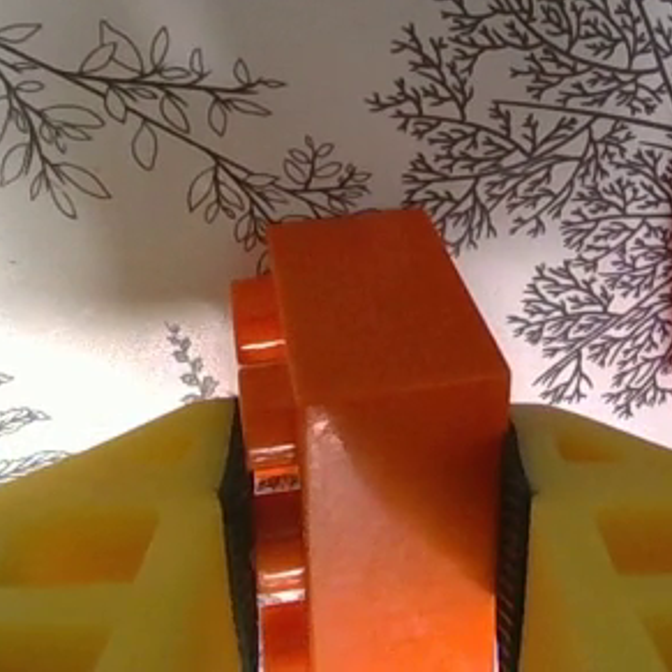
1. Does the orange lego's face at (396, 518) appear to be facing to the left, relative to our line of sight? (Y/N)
N
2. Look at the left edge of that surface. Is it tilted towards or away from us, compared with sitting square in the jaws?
Towards us.
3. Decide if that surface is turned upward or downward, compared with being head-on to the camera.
Downward.
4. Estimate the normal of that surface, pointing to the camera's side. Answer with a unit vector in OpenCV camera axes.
x=0.17, y=0.53, z=-0.83
